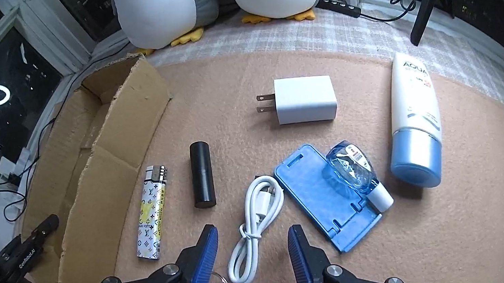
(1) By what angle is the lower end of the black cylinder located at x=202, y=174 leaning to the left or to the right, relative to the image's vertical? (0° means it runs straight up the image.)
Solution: 6 degrees right
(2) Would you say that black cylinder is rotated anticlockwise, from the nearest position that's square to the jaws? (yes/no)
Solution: yes
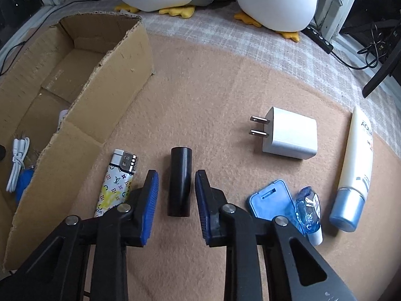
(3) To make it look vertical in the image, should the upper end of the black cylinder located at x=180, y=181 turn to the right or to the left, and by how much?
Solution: turn it 1 degree left
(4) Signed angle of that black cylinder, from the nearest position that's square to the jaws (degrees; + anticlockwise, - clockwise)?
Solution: -1
